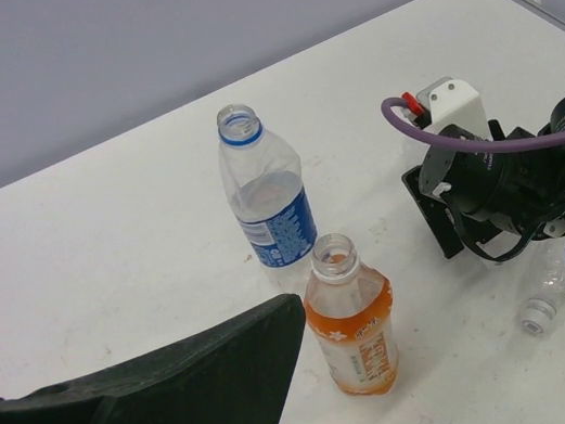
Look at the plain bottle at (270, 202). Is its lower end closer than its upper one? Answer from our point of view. Nope.
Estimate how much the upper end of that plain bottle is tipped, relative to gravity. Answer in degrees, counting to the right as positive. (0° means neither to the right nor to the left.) 4
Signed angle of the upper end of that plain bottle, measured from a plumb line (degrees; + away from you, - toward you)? 7
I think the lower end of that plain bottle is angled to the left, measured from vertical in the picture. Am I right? Nope.
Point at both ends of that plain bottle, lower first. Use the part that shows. (300, 293) and (239, 103)
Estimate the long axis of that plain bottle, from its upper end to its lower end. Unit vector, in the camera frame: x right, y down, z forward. [0.19, 0.70, 0.69]
